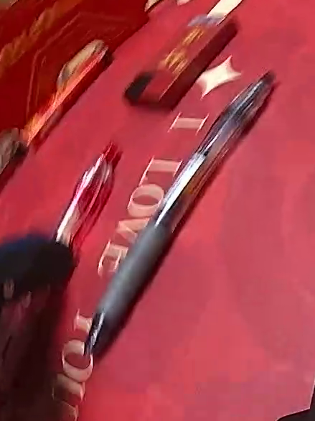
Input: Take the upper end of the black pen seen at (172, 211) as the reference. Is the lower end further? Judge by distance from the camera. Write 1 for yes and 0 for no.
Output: 0
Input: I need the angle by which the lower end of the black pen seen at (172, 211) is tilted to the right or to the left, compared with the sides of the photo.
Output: left by 33°
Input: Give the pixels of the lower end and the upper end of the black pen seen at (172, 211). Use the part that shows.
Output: (89, 358) and (271, 75)
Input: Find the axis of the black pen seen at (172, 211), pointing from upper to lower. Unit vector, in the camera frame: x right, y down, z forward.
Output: (-0.54, 0.81, -0.23)
